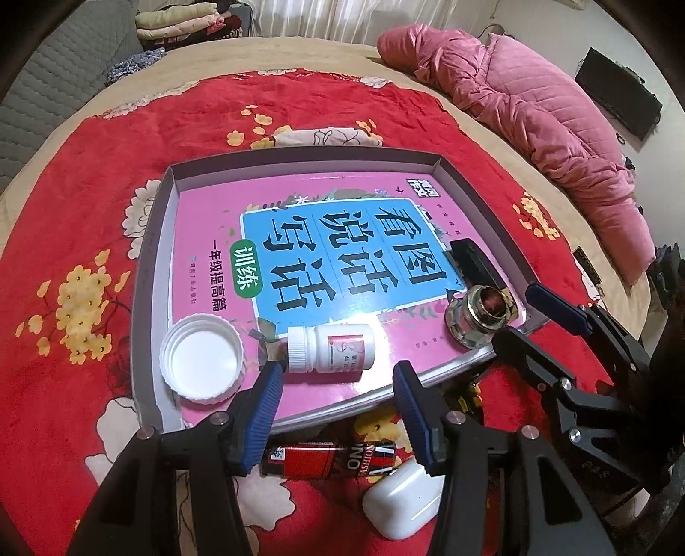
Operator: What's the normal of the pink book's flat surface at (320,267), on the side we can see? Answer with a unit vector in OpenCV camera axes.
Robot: (0.19, -0.55, -0.81)
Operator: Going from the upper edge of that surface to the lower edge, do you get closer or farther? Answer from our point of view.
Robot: Closer.
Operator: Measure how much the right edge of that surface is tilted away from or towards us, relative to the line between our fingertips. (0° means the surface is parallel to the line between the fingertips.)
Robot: Away from us by 9°.
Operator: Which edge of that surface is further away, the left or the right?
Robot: The right edge.
